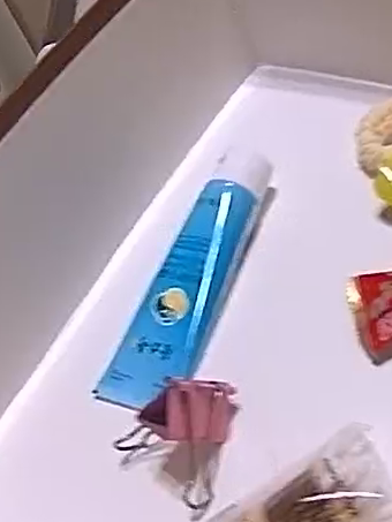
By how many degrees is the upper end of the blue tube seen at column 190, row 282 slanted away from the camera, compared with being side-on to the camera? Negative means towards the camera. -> 15
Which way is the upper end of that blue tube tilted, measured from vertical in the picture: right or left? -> Right
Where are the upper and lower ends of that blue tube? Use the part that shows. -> column 252, row 151 and column 130, row 413
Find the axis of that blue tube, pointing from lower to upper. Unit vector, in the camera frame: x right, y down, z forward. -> x=0.41, y=-0.87, z=0.27
